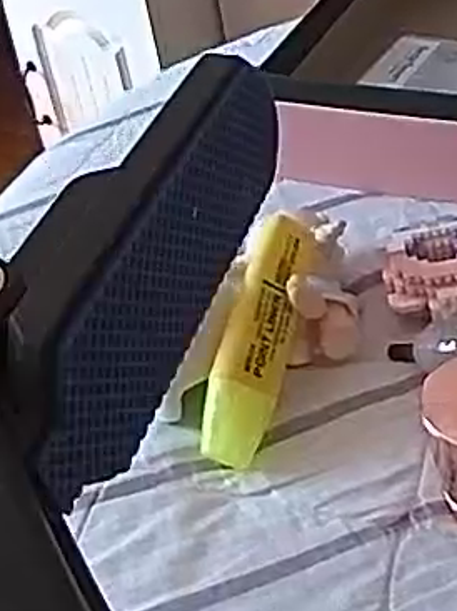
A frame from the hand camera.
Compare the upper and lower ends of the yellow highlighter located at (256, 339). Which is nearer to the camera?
the lower end
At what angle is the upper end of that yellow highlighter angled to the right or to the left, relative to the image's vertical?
15 degrees to the right
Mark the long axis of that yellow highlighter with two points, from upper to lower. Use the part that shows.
(292, 213) and (223, 465)
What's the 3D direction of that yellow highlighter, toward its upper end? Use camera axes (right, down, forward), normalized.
[0.29, -0.88, 0.36]
